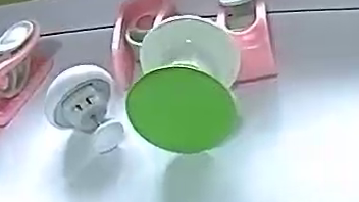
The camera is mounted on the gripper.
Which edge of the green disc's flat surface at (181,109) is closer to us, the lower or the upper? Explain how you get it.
Normal (right, down, forward): [-0.19, 0.56, -0.81]
Result: upper

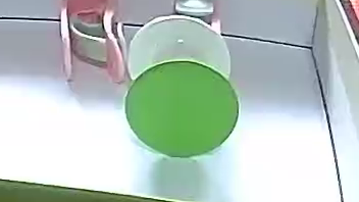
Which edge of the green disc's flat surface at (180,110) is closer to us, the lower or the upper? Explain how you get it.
Normal (right, down, forward): [-0.01, 0.53, -0.85]
Result: upper

